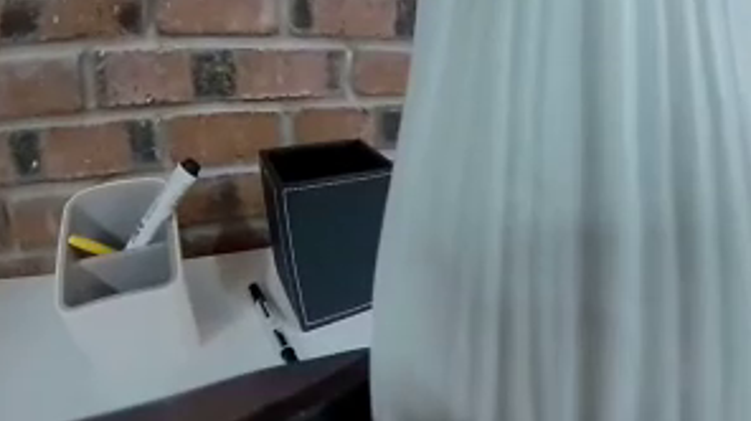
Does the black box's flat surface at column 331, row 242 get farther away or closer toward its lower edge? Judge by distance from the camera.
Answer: Farther away.
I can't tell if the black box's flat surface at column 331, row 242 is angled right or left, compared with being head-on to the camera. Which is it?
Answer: Right.
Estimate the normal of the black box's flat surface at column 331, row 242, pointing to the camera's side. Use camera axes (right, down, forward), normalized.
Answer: (0.36, 0.40, -0.85)
